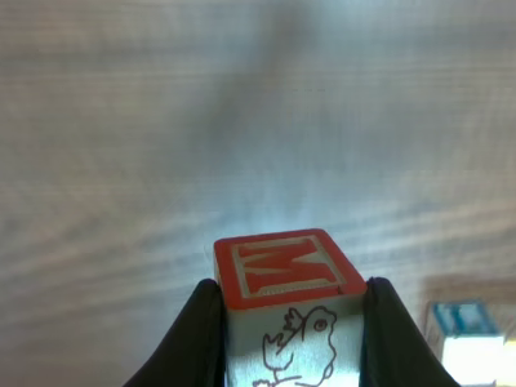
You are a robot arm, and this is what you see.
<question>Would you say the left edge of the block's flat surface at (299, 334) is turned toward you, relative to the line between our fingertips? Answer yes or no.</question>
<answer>yes</answer>
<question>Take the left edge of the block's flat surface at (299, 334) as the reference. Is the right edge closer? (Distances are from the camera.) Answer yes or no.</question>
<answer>no</answer>
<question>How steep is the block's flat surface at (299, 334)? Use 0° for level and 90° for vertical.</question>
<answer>14°</answer>
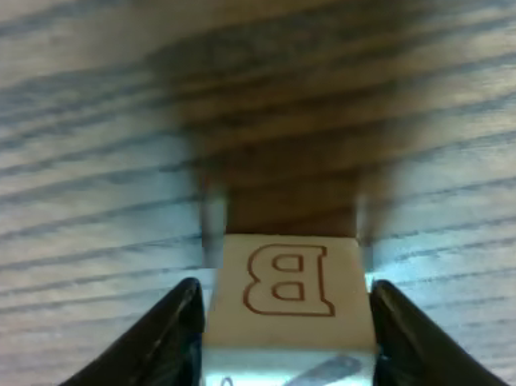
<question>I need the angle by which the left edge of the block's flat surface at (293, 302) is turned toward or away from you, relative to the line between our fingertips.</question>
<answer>toward me by 3°</answer>
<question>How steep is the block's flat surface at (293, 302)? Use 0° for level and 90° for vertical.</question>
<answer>89°</answer>
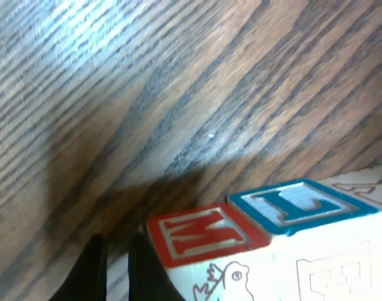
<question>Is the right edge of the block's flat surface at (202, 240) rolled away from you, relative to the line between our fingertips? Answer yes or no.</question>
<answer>no</answer>
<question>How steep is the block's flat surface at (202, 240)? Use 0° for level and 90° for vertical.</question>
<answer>89°</answer>
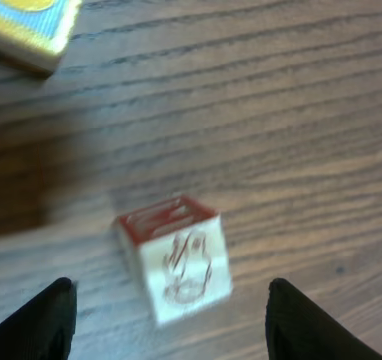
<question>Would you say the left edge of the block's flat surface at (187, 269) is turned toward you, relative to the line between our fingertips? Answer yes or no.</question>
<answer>yes</answer>
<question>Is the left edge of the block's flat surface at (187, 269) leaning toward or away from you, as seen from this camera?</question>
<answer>toward me</answer>
